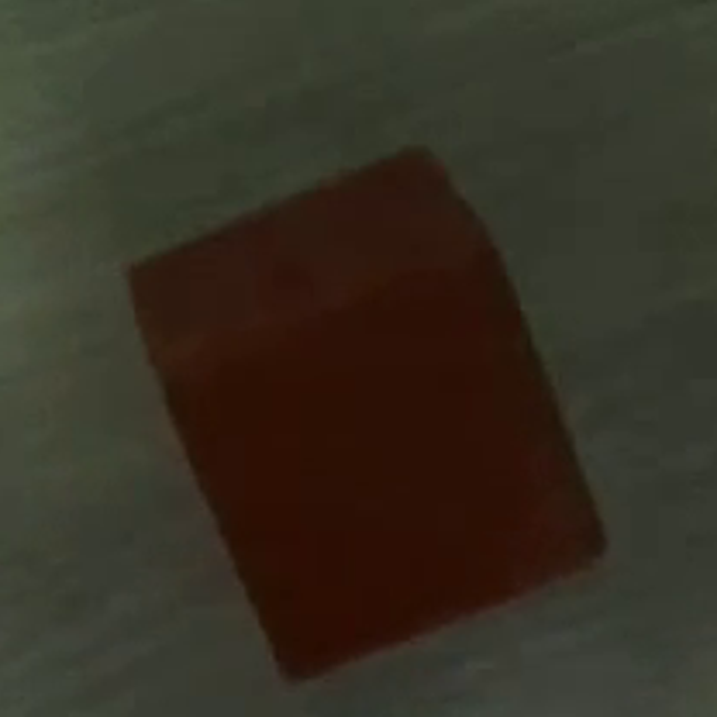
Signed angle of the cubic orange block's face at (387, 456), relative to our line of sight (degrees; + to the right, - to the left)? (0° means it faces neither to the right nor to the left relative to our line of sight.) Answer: 8
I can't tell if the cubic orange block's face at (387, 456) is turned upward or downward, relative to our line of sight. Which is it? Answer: down
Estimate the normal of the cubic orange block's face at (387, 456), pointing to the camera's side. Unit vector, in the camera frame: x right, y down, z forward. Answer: (0.12, 0.28, -0.95)
